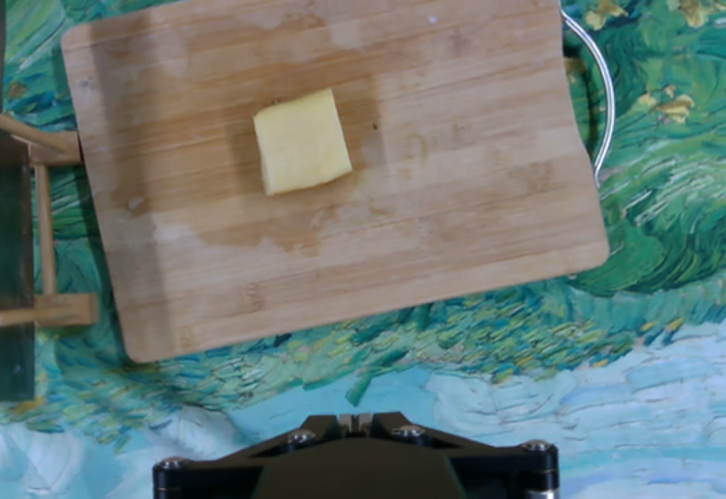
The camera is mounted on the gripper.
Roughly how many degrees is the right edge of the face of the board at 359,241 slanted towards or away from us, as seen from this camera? 2 degrees towards
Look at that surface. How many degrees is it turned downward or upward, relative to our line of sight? 1 degree up
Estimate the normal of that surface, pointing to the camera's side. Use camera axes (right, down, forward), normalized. (-0.03, -0.01, -1.00)
